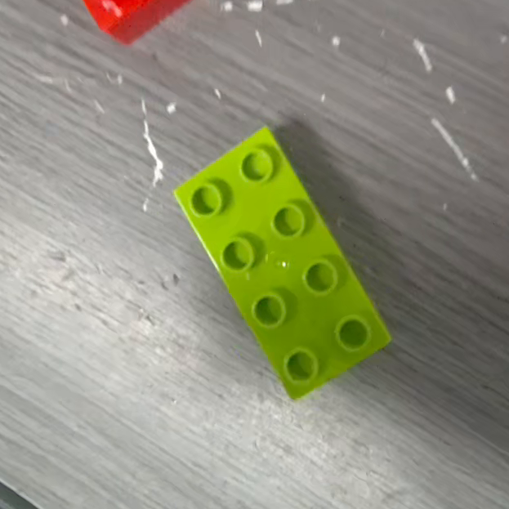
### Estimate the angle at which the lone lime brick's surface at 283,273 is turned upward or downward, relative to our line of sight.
Down by 9 degrees.

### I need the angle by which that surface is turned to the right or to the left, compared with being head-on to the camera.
Left by 4 degrees.

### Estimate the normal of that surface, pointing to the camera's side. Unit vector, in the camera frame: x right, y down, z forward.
[-0.13, 0.12, -0.98]

